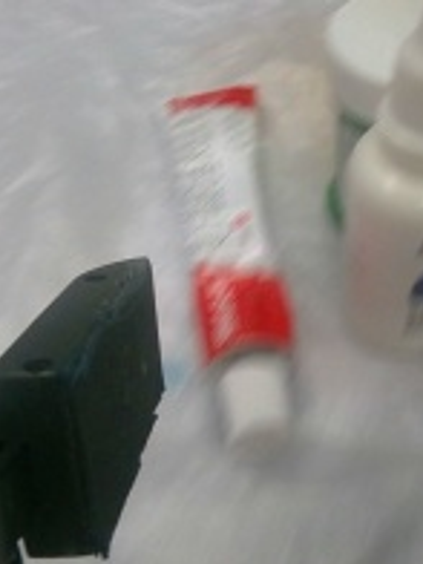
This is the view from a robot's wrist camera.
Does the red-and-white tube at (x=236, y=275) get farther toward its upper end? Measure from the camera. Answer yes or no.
Yes.
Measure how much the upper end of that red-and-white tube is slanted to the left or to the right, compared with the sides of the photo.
10° to the left.
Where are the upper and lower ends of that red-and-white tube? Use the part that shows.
(x=205, y=90) and (x=265, y=448)
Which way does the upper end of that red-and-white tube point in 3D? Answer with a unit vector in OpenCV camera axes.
(-0.09, -0.74, 0.67)
